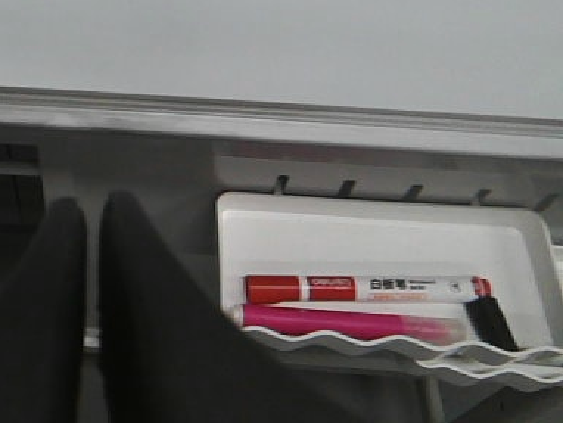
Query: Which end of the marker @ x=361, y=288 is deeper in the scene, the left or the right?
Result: right
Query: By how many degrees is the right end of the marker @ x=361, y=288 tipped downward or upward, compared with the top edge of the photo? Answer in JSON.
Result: {"direction": "none", "degrees": 0}
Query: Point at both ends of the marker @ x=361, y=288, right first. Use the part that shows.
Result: x=491, y=288 and x=244, y=288
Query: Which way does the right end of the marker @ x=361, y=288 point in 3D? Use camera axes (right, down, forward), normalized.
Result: (0.97, -0.03, 0.23)
